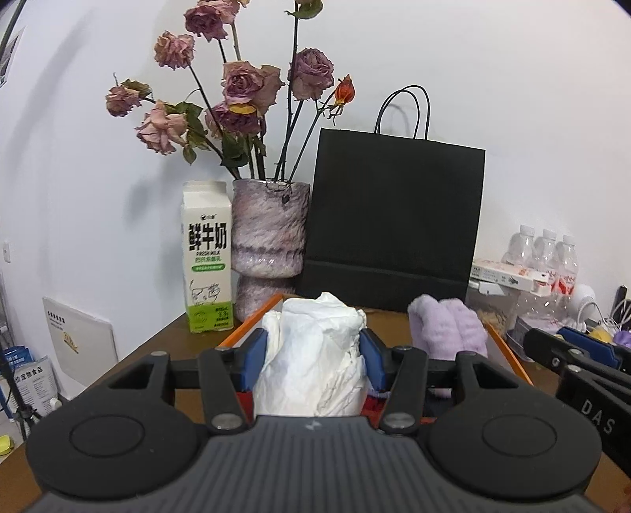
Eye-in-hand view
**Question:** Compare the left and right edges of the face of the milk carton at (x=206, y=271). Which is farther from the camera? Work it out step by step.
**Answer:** Normal (right, down, forward): [0.48, 0.21, -0.85]
Result: the right edge

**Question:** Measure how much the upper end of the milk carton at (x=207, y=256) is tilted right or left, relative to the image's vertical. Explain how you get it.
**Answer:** Ends: upper (x=207, y=181); lower (x=211, y=331)
Result: left by 2°

